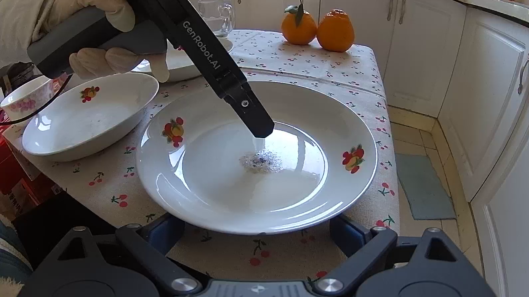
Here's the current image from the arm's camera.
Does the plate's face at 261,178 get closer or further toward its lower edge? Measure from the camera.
Closer
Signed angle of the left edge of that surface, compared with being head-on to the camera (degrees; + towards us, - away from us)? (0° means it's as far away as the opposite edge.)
-1
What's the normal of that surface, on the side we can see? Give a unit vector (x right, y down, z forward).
x=0.00, y=-0.81, z=-0.59
